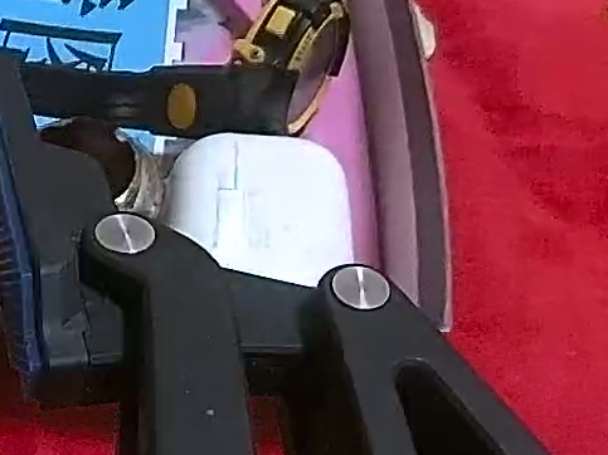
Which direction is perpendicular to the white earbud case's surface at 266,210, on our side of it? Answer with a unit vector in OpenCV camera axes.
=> [0.31, -0.54, -0.78]
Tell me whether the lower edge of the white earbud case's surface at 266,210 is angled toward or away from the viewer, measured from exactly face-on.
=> toward the viewer
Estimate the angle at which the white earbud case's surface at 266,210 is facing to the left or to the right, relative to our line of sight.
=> 20° to the right
